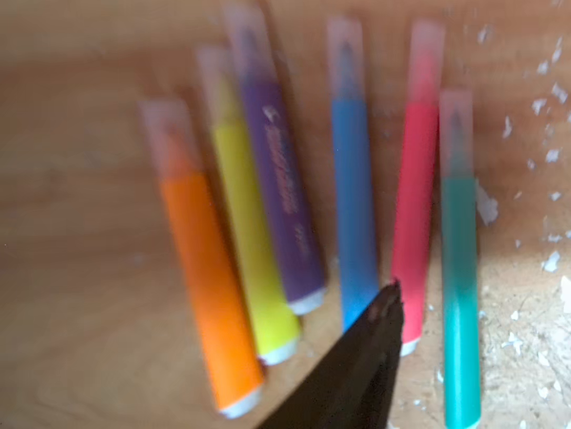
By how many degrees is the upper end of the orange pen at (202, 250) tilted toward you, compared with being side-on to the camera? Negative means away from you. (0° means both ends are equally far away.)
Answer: -8
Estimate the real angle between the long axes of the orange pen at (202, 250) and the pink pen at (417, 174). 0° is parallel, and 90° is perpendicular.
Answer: 27°.
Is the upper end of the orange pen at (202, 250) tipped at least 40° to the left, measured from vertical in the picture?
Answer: No.
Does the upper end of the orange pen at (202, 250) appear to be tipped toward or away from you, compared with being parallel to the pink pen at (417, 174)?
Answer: Away from me.
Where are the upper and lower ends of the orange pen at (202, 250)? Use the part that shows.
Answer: (160, 98) and (246, 412)
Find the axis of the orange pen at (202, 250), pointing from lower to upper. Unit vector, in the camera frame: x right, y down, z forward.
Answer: (-0.34, -0.93, 0.14)
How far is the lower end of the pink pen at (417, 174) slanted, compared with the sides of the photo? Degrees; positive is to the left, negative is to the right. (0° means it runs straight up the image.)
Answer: 4
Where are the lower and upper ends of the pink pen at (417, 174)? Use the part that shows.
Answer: (405, 355) and (427, 20)
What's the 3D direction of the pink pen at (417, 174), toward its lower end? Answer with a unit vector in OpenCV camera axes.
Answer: (-0.03, 0.99, 0.15)
